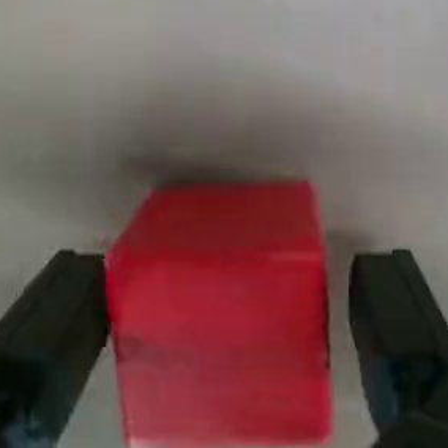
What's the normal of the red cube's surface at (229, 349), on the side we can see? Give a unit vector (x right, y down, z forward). (-0.10, 0.36, -0.93)
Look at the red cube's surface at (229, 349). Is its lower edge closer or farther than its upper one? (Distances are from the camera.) farther
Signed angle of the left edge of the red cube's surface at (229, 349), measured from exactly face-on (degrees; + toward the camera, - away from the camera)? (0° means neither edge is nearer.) -6
